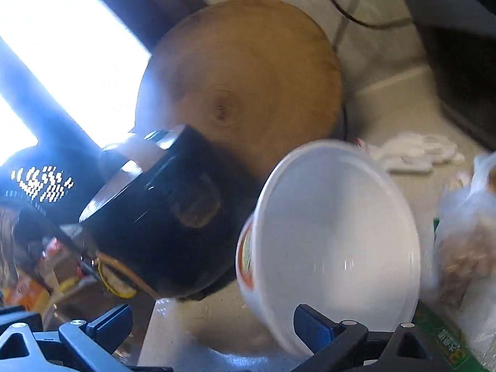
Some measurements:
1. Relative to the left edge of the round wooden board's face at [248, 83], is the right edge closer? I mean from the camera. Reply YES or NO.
YES
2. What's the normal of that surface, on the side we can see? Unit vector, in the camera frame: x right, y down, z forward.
[-0.37, 0.29, -0.88]
